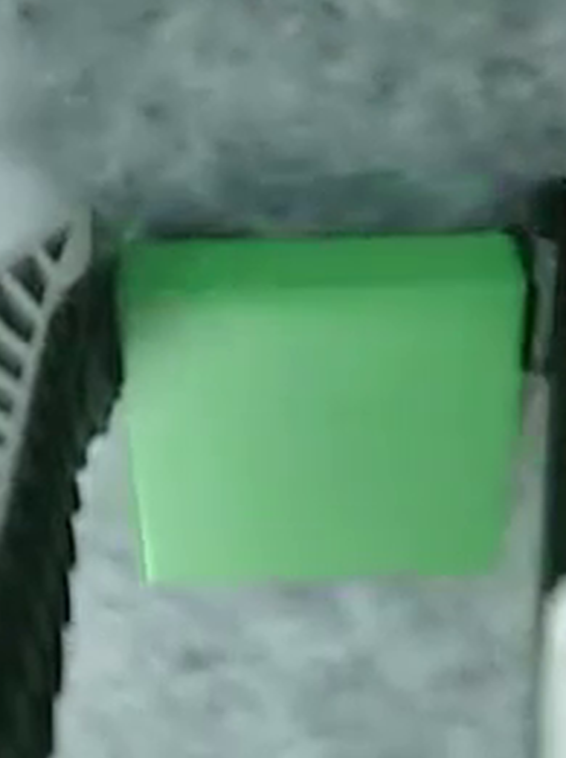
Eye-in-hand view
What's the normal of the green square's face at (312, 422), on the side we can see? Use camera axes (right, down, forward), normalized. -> x=0.04, y=0.66, z=-0.75
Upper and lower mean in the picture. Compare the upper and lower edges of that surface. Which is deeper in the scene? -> lower
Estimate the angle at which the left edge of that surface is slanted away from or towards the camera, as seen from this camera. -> towards by 5°
